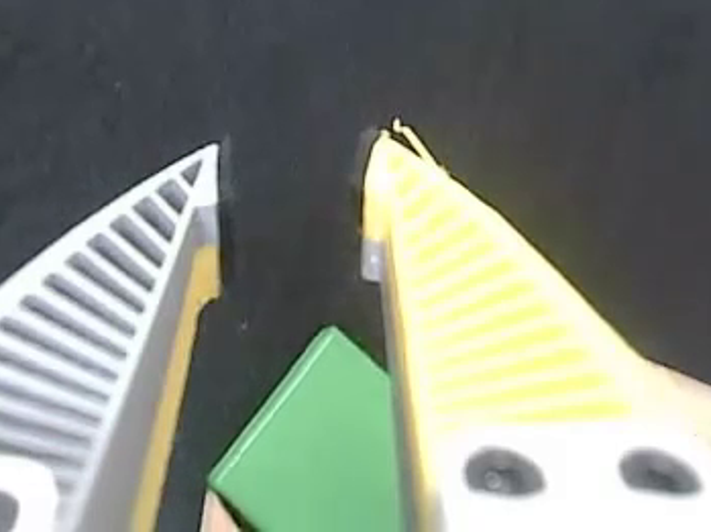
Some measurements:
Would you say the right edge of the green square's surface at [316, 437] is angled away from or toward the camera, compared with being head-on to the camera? away
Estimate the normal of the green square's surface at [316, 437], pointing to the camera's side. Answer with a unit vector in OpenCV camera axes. [0.31, -0.13, -0.94]
